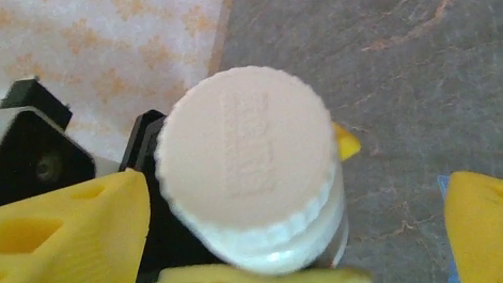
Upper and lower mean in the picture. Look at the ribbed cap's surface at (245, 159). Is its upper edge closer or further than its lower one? Further.
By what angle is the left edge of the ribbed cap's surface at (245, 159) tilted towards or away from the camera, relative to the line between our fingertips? 5 degrees away.
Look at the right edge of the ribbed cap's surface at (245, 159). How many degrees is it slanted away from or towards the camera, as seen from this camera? 12 degrees towards.
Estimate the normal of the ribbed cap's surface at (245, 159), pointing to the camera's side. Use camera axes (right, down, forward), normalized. x=-0.19, y=-0.35, z=-0.92
